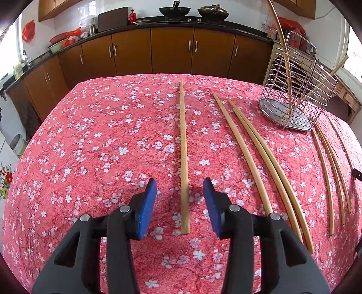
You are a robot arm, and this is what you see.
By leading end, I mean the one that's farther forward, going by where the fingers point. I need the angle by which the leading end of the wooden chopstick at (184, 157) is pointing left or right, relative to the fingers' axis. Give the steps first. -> Ends: upper (181, 79); lower (185, 233)
Axis, lower to upper (right, down, forward): [-0.01, -0.78, 0.62]
Fingers: [-0.01, -0.26, 0.96]
Result: 0°
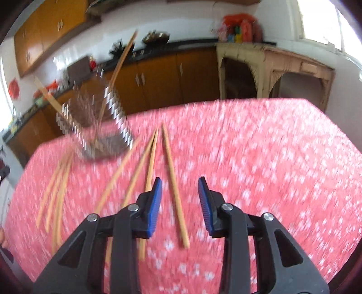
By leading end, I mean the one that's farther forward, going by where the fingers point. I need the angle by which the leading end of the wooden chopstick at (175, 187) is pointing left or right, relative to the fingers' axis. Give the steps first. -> Ends: upper (163, 124); lower (188, 248)
Axis, lower to upper (right, down, forward): [-0.18, -0.64, 0.75]
Fingers: [0.00, -0.25, 0.97]
Result: 12° left
